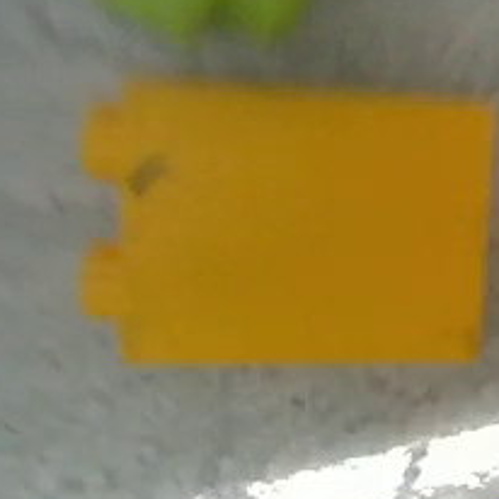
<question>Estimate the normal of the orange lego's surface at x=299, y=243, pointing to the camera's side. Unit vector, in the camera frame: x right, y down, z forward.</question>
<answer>[-0.15, 0.22, -0.96]</answer>
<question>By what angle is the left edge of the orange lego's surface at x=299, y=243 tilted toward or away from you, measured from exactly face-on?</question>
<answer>Away by 6°.</answer>
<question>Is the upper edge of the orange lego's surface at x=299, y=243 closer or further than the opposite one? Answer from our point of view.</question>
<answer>Closer.</answer>
